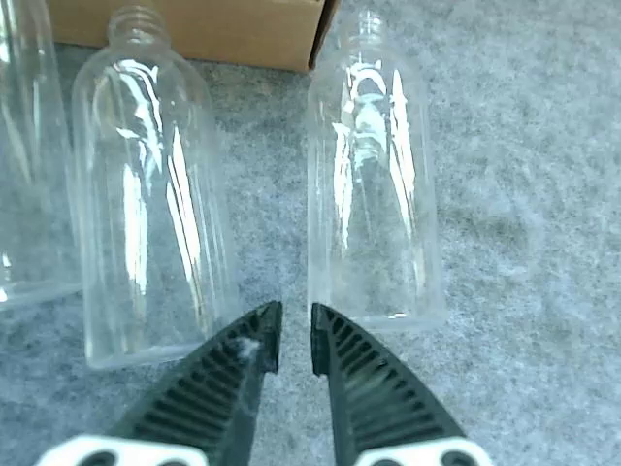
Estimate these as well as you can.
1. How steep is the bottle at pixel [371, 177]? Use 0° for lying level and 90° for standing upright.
3 degrees
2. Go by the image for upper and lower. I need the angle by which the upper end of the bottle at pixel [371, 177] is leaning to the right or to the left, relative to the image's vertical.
left by 2 degrees
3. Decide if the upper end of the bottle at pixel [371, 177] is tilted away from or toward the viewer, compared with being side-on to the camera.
away
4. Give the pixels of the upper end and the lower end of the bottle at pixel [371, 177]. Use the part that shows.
[366, 10] and [377, 329]
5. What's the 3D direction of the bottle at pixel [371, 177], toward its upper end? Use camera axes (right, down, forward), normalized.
x=0.00, y=-0.97, z=0.23
